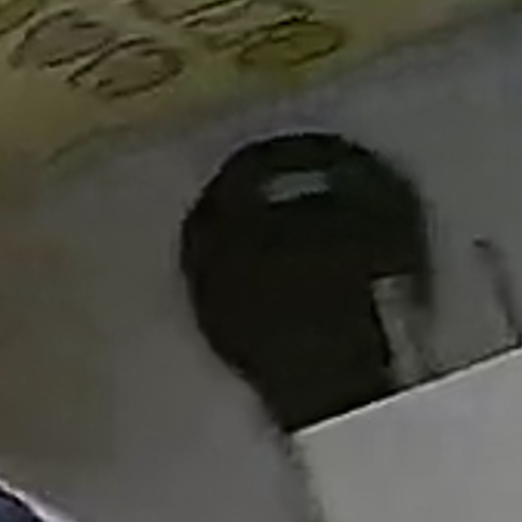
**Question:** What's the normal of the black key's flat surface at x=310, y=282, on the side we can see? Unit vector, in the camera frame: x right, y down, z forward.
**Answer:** [-0.23, -0.11, -0.97]

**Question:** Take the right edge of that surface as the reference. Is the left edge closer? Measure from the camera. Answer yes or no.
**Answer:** no

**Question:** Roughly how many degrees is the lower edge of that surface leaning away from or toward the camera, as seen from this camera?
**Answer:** toward the camera by 6°

